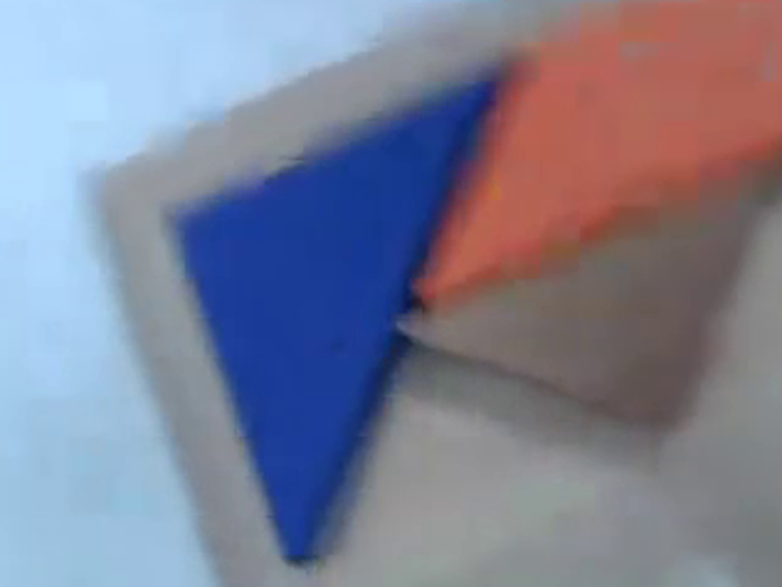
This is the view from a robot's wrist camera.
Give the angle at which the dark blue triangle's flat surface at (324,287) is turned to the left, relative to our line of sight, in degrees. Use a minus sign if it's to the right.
29
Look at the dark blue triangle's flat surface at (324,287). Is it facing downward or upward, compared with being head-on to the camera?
up
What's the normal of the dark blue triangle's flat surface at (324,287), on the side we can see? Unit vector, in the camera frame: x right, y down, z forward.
x=-0.43, y=-0.17, z=-0.89
